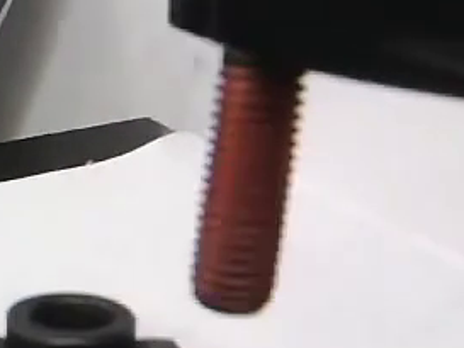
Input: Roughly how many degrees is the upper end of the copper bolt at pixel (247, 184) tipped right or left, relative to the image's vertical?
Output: 6 deg right
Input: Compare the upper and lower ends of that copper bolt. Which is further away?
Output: Lower
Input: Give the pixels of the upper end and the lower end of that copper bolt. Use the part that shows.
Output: (260, 54) and (234, 313)
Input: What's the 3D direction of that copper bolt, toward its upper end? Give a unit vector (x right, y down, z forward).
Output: x=0.09, y=-0.95, z=-0.30
